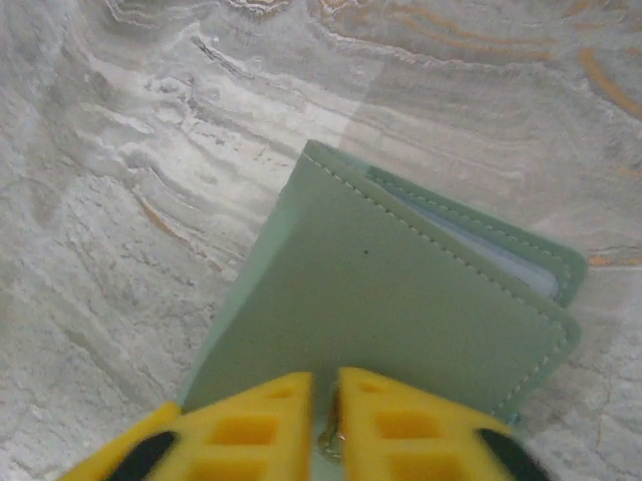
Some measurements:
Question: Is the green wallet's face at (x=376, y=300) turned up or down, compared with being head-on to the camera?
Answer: Down.

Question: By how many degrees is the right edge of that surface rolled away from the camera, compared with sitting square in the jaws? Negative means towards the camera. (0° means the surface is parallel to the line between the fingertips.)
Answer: -15

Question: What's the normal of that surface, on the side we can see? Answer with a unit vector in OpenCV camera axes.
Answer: [-0.27, 0.16, -0.95]

